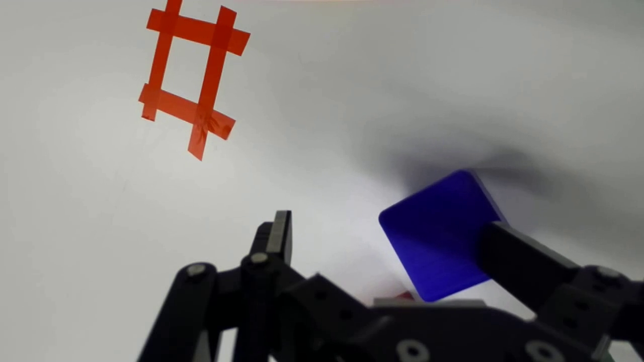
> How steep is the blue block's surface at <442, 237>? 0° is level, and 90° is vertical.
0 degrees
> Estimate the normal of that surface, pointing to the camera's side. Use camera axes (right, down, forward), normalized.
[-0.45, 0.04, -0.89]
